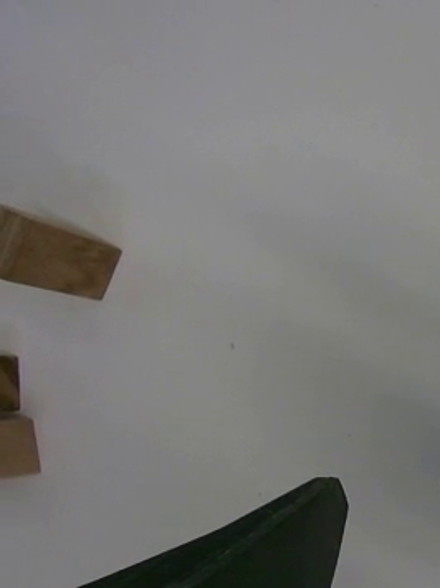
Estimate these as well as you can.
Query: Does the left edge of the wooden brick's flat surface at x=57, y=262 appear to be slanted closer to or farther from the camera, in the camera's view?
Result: closer to the camera
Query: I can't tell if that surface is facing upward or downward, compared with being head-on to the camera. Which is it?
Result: downward
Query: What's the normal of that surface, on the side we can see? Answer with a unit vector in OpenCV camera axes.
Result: (0.77, 0.37, -0.52)
